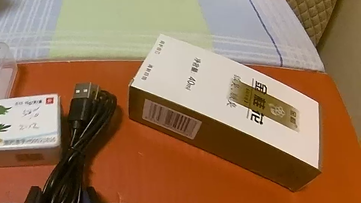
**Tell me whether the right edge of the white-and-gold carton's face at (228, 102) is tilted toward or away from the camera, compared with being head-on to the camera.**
Away

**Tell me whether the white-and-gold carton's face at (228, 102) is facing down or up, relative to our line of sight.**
Up

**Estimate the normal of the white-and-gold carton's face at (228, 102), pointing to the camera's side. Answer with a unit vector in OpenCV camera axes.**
[0.20, -0.58, -0.79]

